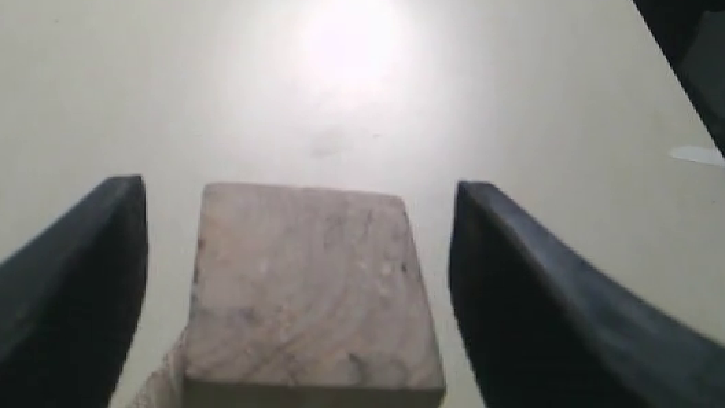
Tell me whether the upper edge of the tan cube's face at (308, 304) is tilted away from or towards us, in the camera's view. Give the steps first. Normal (right, down, forward): x=0.18, y=-0.69, z=-0.70
Result: Away
